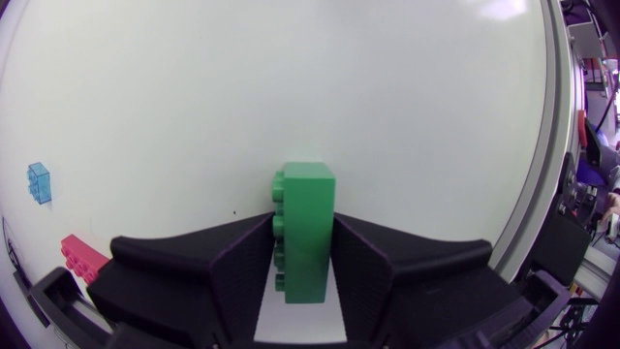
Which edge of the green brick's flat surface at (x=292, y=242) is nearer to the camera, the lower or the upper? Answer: Upper.
